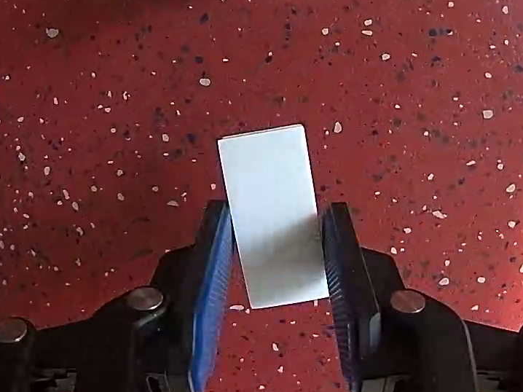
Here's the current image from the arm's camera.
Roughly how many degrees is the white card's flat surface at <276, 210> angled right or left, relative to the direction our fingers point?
Right by 3 degrees
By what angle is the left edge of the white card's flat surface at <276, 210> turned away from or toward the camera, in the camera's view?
Toward by 3 degrees
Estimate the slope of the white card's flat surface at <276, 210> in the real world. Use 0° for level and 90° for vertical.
12 degrees
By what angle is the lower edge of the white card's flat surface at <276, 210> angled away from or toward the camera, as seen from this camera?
Away by 16 degrees
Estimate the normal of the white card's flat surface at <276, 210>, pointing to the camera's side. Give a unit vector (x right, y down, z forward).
(0.02, 0.25, -0.97)
